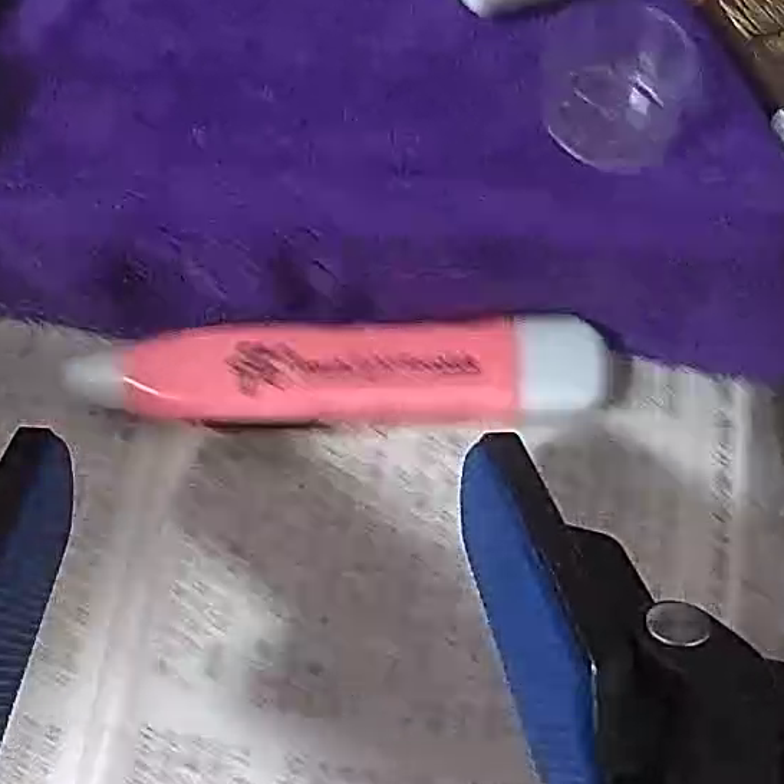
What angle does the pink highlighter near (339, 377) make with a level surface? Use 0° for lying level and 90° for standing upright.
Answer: 2 degrees
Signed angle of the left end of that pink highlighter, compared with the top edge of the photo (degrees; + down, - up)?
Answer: 1
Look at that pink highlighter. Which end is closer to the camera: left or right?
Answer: the right end
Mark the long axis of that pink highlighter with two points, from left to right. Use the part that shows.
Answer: (65, 377) and (612, 366)
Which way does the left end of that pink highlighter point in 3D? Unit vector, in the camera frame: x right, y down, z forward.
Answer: [-0.99, 0.02, 0.10]
